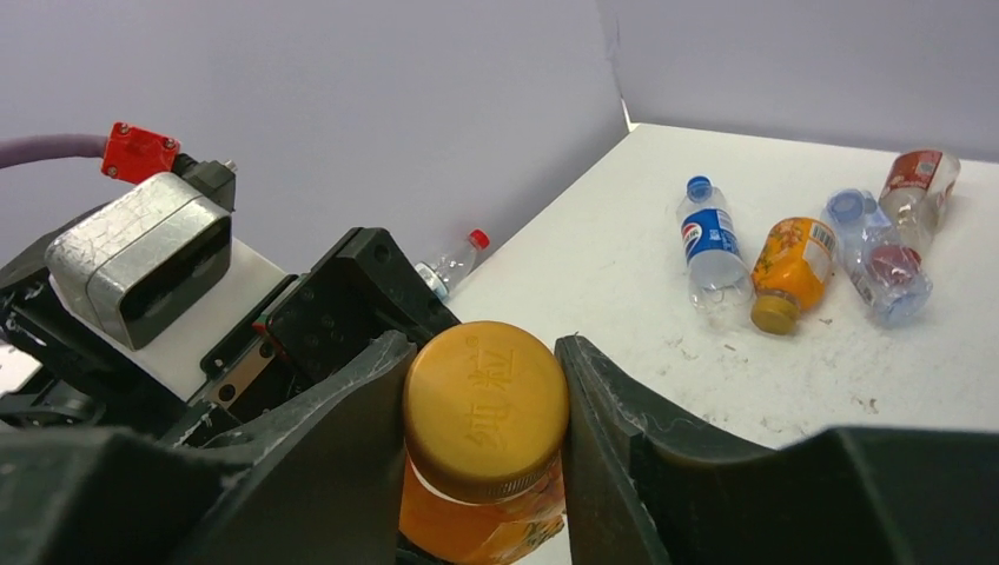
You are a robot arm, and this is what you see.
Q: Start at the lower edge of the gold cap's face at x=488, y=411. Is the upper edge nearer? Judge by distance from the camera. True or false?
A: false
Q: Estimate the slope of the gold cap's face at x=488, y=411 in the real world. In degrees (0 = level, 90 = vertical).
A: 31 degrees
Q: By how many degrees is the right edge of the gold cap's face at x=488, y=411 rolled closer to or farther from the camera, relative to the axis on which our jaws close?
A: farther by 1 degree
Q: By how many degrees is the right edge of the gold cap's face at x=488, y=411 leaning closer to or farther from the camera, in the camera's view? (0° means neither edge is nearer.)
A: farther by 1 degree
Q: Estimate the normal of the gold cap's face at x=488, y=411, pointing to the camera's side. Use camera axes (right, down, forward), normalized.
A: x=0.03, y=-0.51, z=-0.86
